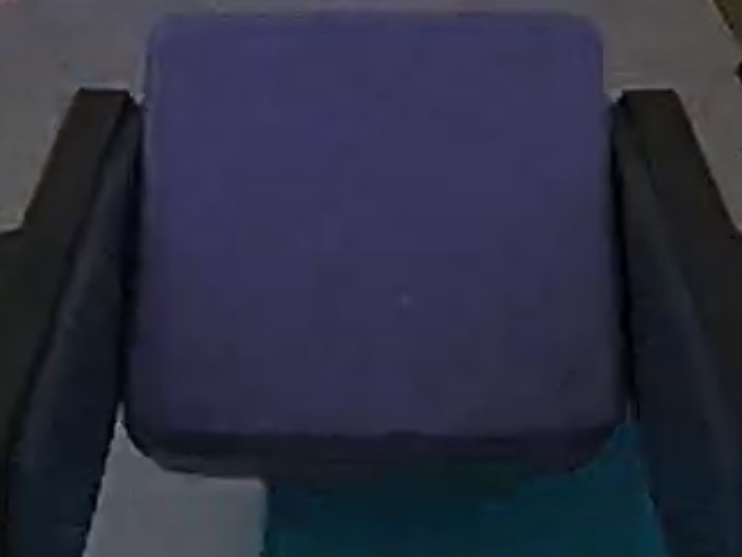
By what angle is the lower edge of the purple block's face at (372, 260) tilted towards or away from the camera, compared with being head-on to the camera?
13° towards.

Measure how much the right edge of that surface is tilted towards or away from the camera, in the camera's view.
6° towards.

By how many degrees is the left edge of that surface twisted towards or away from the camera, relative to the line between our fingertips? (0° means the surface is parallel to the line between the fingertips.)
6° away.

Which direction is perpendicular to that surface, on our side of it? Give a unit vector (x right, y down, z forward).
(-0.10, -0.20, -0.97)

